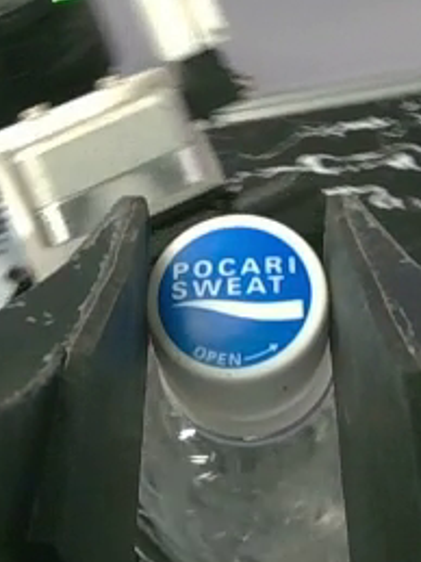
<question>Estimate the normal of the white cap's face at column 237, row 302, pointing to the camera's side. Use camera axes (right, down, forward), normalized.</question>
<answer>x=-0.17, y=-0.43, z=-0.89</answer>
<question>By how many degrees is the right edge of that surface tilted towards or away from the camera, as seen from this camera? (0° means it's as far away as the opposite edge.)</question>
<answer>Towards the camera by 9°.</answer>
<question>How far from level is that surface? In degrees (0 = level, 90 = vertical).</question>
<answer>4°.</answer>
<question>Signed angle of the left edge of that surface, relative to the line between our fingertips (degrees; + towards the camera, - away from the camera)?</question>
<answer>-7</answer>
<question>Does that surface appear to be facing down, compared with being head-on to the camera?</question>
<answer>No.</answer>
